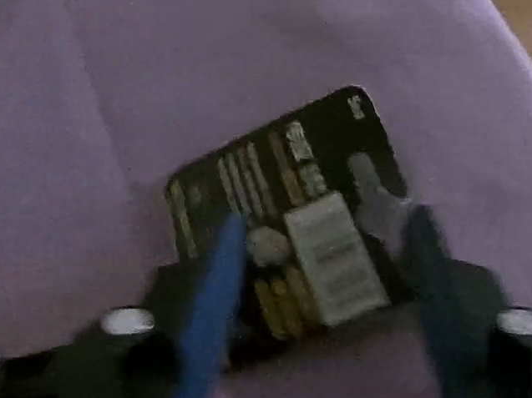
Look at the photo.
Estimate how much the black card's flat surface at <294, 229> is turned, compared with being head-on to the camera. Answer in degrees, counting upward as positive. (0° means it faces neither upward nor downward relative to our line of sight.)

12

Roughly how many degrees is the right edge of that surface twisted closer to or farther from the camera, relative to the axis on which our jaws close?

Closer to the camera by 14 deg.

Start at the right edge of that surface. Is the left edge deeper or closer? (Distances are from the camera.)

Deeper.

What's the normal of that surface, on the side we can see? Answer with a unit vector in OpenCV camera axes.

x=-0.33, y=-0.26, z=-0.91

